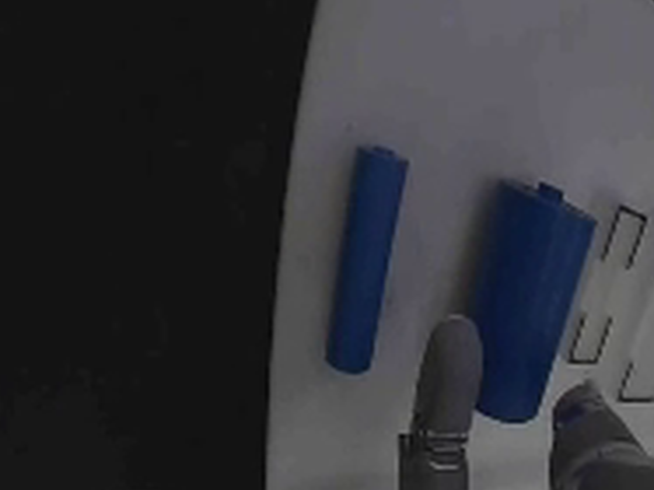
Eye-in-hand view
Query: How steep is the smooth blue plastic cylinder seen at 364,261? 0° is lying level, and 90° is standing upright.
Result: 3°.
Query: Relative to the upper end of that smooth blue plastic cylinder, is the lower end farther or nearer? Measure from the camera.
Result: Farther.
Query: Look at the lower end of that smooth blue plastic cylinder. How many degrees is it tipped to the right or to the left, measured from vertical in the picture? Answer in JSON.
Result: {"direction": "left", "degrees": 10}
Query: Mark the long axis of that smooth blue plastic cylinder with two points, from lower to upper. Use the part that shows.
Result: 347,373 and 386,148
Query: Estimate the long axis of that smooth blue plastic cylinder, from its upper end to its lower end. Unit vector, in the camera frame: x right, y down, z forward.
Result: x=-0.18, y=0.97, z=0.16
